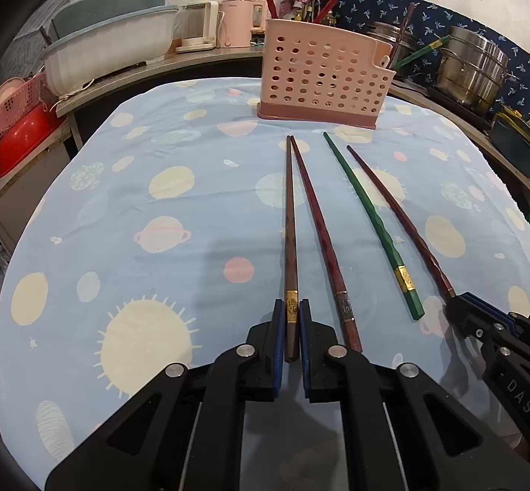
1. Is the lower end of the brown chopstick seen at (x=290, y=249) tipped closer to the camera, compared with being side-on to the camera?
yes
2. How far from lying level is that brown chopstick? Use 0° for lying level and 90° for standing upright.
2°
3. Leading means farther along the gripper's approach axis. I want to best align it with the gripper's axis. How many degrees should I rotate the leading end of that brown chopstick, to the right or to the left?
turn it 1° to the right
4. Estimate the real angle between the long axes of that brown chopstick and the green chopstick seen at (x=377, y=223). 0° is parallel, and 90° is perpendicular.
9°
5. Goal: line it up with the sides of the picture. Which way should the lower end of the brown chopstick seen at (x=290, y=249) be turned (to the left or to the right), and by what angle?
turn it 1° to the left
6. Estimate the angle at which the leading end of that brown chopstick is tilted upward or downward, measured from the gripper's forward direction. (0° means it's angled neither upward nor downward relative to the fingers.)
36° upward
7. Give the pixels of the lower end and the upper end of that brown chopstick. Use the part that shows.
(x=292, y=362) and (x=288, y=136)
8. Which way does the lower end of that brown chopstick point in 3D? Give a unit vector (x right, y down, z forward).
(-0.05, 0.78, -0.62)
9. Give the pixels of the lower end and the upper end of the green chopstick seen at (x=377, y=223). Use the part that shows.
(x=419, y=319) and (x=324, y=133)
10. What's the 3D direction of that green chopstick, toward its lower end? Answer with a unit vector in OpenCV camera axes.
(0.11, 0.79, -0.60)
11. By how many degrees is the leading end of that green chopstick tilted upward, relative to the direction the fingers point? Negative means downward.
38
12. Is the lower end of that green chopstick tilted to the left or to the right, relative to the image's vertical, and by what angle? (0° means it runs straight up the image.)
27° to the right
